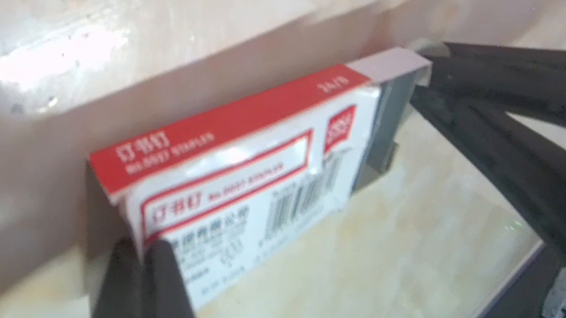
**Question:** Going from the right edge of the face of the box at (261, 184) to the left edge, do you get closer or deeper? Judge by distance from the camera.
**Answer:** Closer.

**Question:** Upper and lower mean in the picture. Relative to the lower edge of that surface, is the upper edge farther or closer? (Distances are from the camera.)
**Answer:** Closer.

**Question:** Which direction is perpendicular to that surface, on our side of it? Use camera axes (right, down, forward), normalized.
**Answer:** x=0.69, y=0.51, z=-0.51

